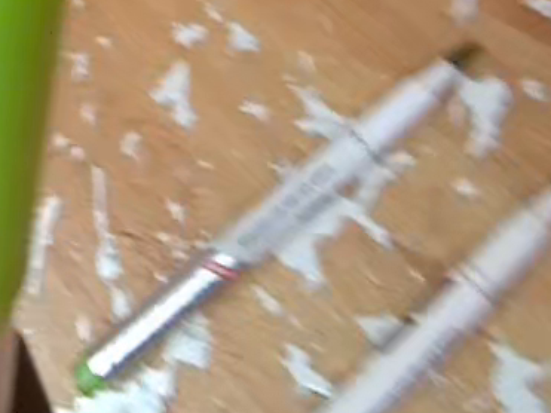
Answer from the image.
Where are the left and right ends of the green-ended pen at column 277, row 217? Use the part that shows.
column 81, row 383 and column 476, row 48
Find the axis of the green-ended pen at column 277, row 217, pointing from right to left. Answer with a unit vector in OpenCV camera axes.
[-0.77, 0.62, 0.16]
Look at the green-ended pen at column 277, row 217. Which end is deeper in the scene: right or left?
The left end
